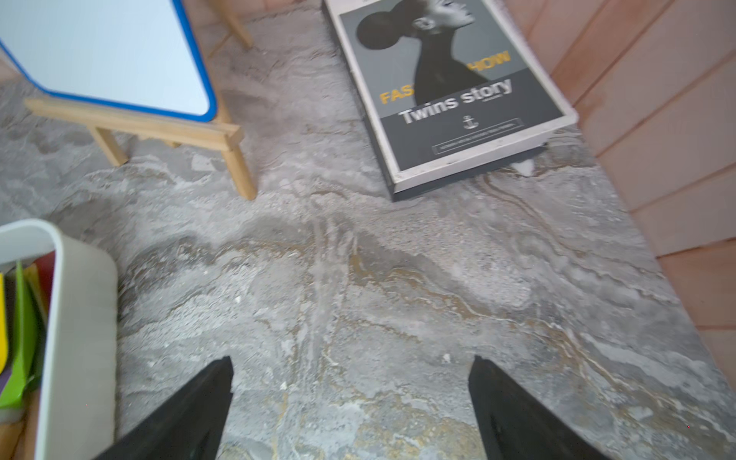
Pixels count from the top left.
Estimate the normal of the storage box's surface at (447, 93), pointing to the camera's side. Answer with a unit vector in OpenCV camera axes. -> (-0.06, -0.32, -0.95)
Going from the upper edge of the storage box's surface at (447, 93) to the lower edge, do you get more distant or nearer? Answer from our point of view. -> Nearer
